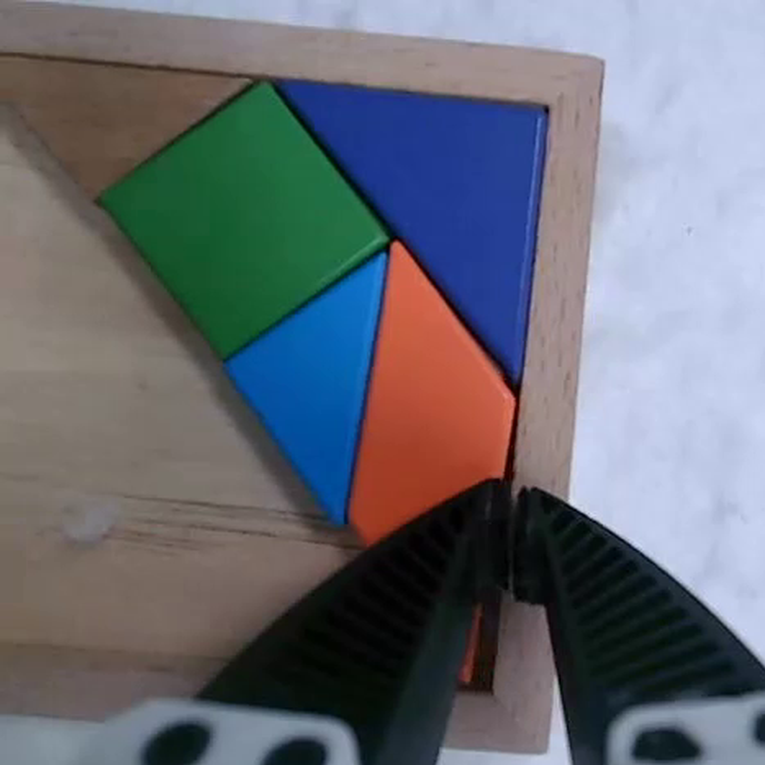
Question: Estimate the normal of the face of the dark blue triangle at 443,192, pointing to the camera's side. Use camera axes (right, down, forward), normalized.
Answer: x=-0.15, y=-0.10, z=-0.98

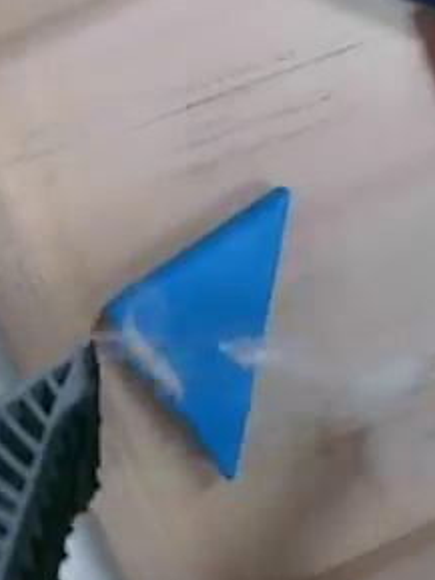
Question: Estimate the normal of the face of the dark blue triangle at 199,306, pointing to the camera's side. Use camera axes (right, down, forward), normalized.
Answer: x=0.15, y=0.23, z=-0.96

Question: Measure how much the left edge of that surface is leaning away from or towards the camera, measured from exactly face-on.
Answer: 8° towards the camera

